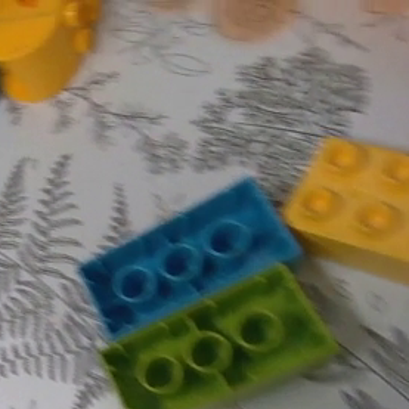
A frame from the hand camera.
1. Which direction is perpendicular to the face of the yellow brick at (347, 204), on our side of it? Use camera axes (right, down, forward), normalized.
(-0.11, -0.43, -0.90)
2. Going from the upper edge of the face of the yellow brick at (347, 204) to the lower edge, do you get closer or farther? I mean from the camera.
Closer
